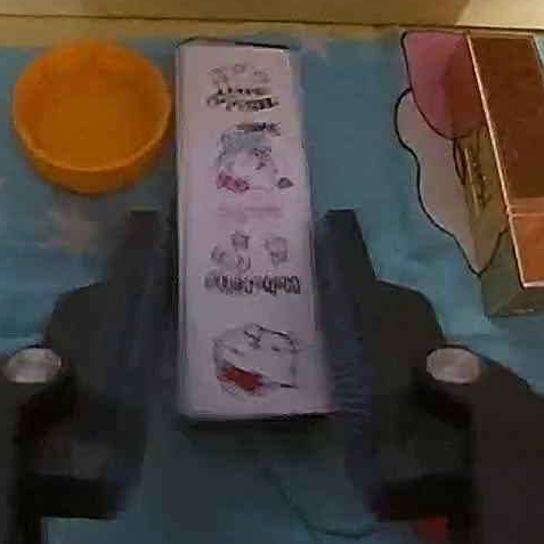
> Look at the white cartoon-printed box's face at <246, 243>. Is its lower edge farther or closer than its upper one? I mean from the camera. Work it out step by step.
Normal (right, down, forward): (0.17, -0.38, -0.91)
Result: closer
